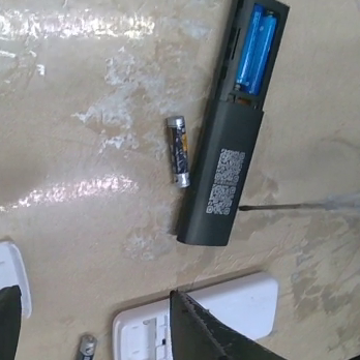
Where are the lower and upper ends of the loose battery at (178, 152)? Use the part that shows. (183, 188) and (174, 116)
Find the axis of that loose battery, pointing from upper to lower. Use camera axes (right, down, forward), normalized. (0.13, 0.95, 0.29)
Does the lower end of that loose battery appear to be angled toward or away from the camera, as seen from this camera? away from the camera
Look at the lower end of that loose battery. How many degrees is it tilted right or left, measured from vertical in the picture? 7° right
